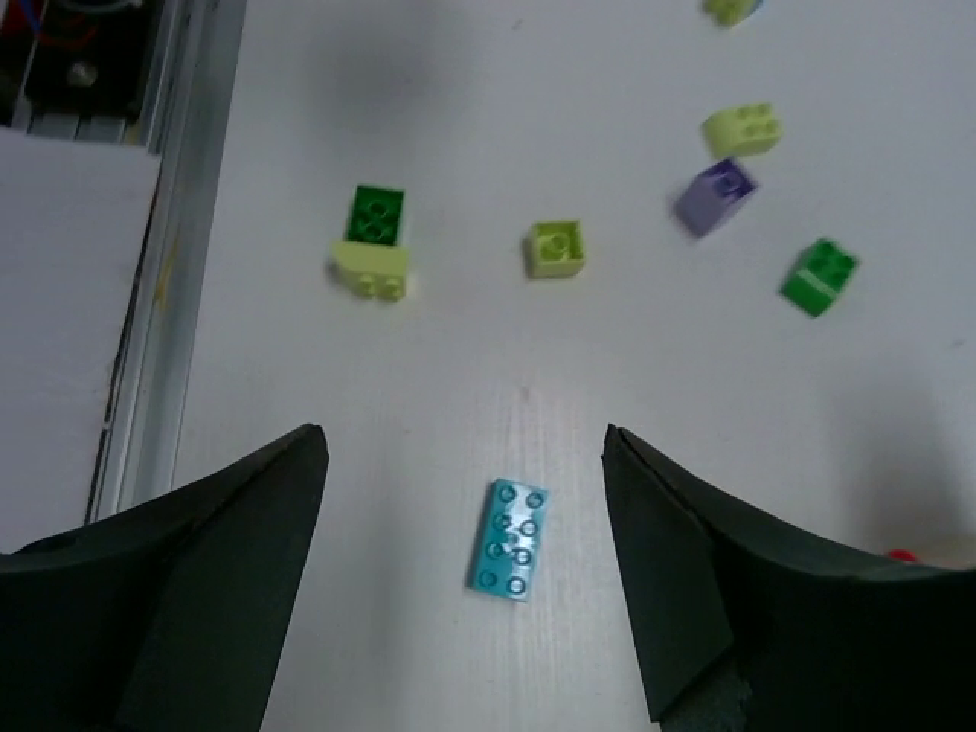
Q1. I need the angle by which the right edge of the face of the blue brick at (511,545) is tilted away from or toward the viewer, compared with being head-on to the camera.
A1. away by 6 degrees

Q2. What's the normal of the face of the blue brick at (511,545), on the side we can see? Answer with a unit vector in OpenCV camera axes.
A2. (0.07, -0.34, -0.94)

